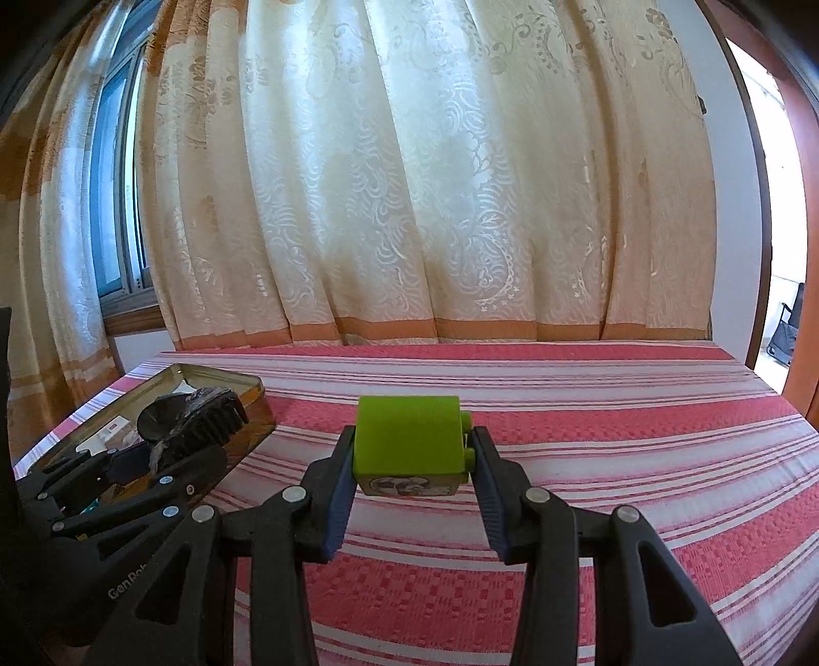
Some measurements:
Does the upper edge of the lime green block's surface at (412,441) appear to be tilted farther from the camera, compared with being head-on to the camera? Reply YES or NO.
YES
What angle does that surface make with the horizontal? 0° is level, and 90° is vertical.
32 degrees.
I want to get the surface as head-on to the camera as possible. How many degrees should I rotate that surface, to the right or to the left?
Turn it 1 degree right.
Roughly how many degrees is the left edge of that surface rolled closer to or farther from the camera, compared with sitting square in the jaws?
1 degree farther.
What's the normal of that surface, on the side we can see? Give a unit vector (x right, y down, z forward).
x=-0.03, y=-0.62, z=-0.79
